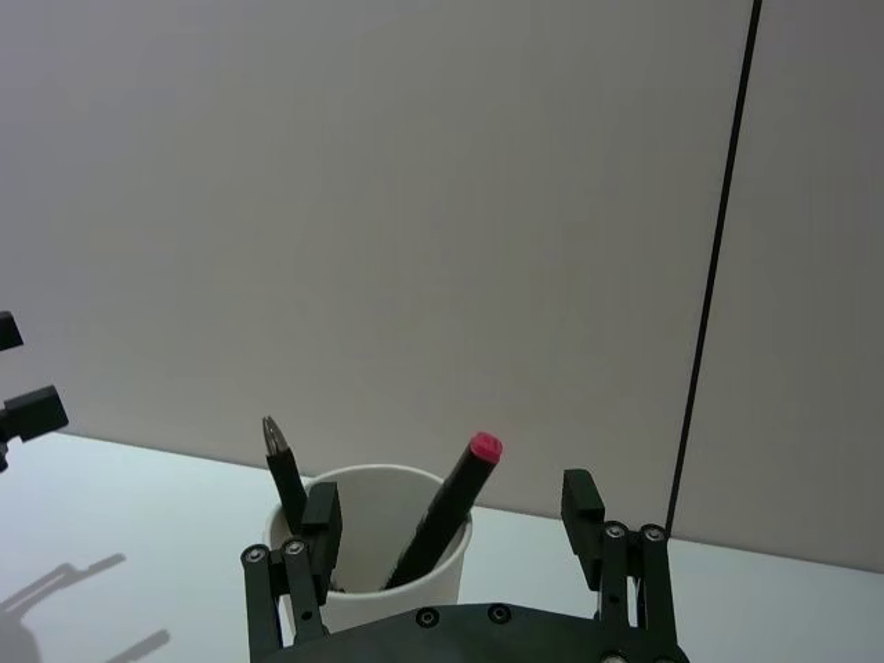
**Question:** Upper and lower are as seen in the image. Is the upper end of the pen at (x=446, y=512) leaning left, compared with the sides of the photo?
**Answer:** no

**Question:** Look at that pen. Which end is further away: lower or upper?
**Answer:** lower

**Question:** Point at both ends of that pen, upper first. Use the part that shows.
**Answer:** (x=493, y=436) and (x=395, y=595)

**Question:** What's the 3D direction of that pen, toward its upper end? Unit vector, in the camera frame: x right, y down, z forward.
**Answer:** [0.48, -0.85, -0.21]

